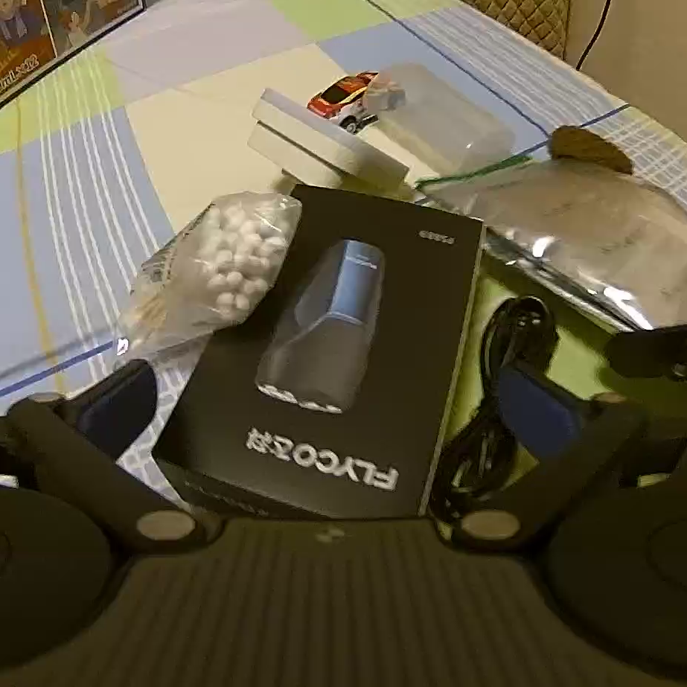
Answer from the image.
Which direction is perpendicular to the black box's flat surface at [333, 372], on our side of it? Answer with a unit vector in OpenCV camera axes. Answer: [0.02, -0.53, -0.85]
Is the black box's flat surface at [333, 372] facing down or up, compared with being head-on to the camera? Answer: Up.
